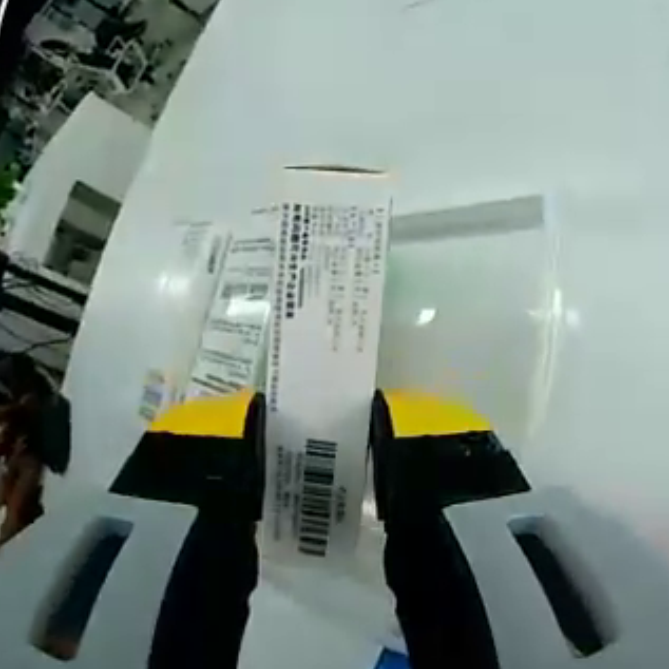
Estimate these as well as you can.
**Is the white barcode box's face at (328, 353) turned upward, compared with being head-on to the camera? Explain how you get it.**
Normal (right, down, forward): [-0.04, 0.20, -0.98]
Result: No.

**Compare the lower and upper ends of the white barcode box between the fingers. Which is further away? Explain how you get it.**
Ends: lower (306, 562); upper (333, 167)
Axis, upper to lower (right, down, forward): [-0.07, 0.98, 0.21]
Result: Lower.

